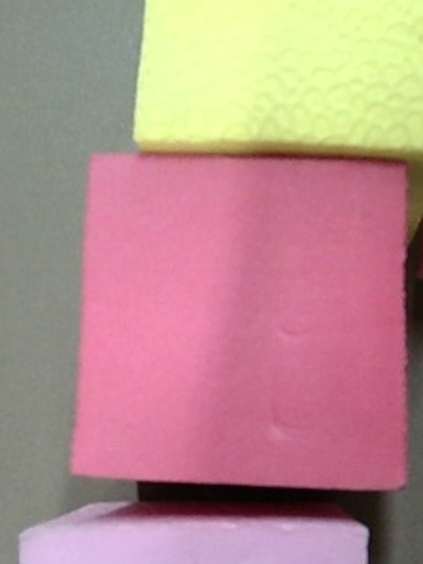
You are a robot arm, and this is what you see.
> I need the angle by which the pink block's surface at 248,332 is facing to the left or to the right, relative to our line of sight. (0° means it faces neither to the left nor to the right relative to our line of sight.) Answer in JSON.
{"direction": "left", "degrees": 2}
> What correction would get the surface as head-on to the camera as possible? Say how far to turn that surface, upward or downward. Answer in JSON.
{"turn": "down", "degrees": 11}
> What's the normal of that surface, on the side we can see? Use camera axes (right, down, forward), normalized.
[-0.08, -0.26, -0.96]
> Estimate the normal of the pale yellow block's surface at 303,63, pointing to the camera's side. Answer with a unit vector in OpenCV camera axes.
[-0.08, -0.24, -0.97]
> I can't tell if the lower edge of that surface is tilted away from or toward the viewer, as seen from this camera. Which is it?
Toward.
